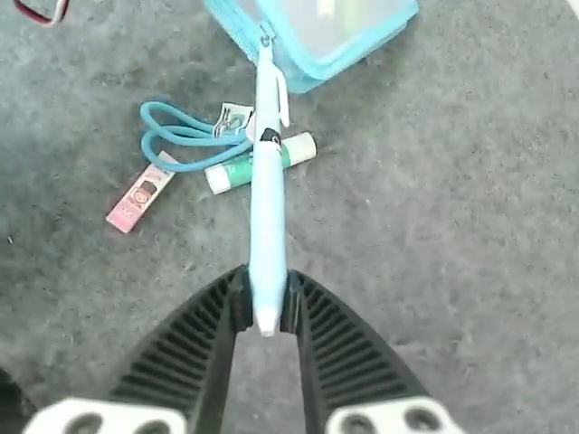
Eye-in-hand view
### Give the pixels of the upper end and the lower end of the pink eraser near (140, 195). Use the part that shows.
(164, 165) and (115, 227)

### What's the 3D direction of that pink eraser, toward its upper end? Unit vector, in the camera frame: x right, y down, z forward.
(0.53, -0.81, 0.24)

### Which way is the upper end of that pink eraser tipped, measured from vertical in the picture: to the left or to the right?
right

